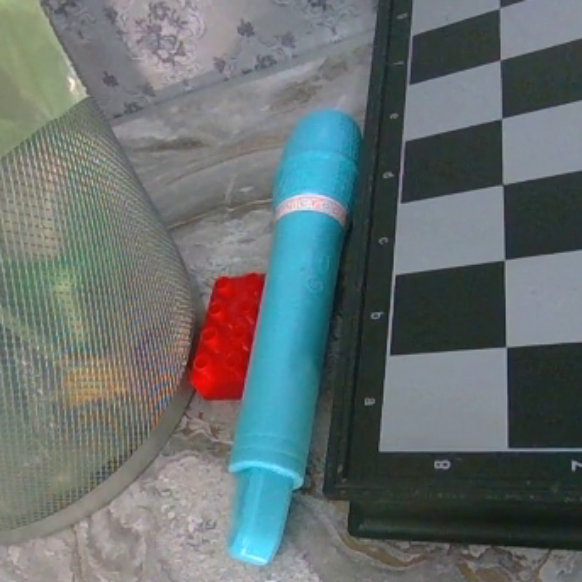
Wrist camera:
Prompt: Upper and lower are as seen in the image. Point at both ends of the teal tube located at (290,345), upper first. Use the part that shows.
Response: (331,109) and (250,563)

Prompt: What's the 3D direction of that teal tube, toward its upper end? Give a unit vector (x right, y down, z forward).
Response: x=0.14, y=-0.83, z=0.54

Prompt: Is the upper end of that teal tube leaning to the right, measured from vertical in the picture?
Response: Yes.

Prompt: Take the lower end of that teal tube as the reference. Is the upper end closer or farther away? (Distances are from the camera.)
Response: Farther away.

